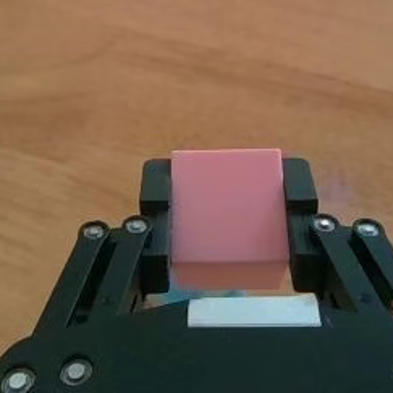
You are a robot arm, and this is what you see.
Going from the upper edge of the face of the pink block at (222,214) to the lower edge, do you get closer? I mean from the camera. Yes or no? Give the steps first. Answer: Normal (right, down, forward): [-0.06, -0.39, -0.92]
Result: yes
